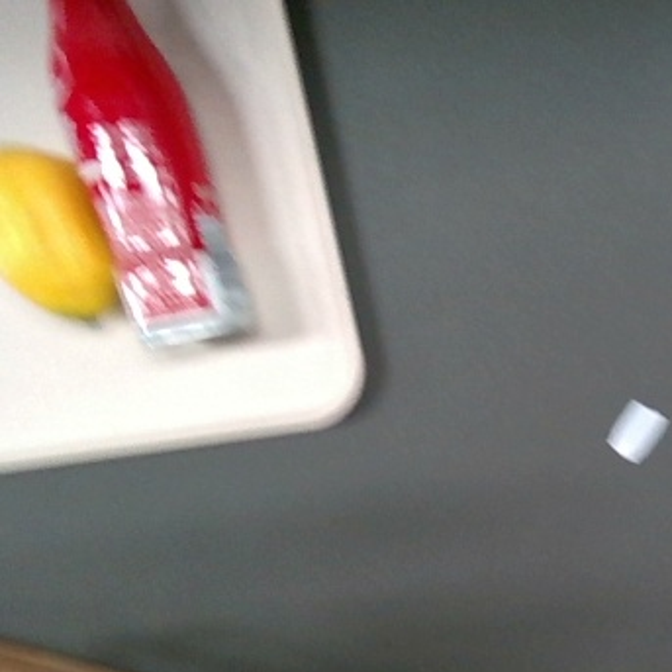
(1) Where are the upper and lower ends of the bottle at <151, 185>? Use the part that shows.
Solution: <90, 0> and <200, 340>
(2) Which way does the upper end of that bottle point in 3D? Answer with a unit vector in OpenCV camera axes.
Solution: (-0.22, -0.97, -0.01)
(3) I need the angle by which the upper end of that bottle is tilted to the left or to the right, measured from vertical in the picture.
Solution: 18 degrees left
